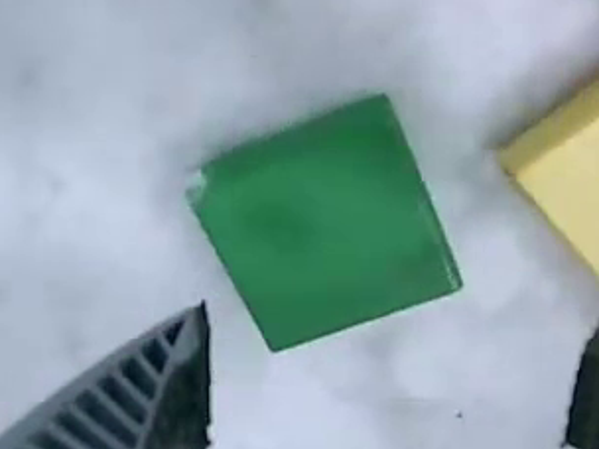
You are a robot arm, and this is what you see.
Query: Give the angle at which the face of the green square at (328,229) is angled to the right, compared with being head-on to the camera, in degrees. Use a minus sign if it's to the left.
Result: 2
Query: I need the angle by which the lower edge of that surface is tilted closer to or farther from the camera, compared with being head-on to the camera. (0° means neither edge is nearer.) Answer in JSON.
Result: {"direction": "farther", "degrees": 30}
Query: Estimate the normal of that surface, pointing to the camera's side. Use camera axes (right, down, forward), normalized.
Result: x=0.00, y=0.49, z=-0.87
